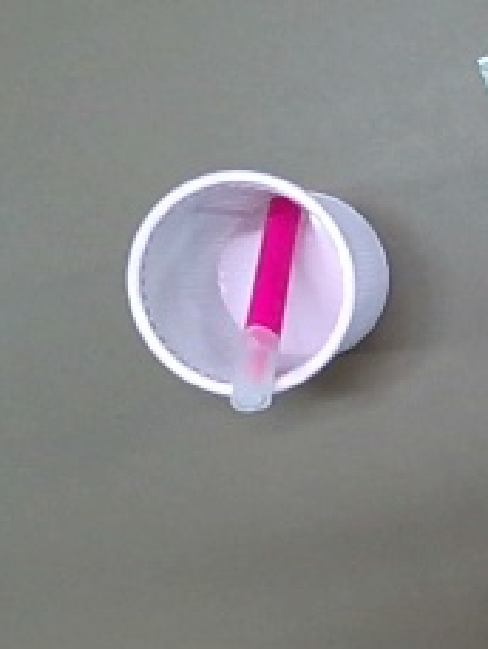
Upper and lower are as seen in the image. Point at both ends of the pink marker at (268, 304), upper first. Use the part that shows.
(287, 198) and (248, 411)
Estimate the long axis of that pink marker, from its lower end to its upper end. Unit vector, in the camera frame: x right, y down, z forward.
(0.16, -0.89, 0.43)
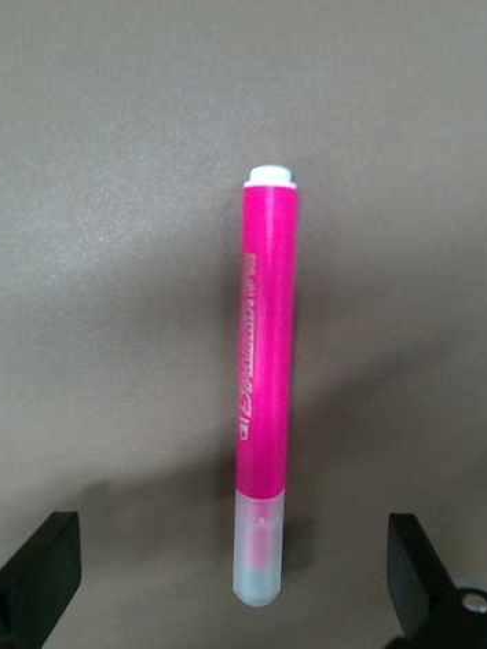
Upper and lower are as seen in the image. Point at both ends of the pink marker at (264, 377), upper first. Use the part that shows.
(270, 165) and (258, 605)
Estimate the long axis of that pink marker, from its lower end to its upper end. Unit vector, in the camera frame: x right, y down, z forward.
(0.02, -0.99, -0.16)
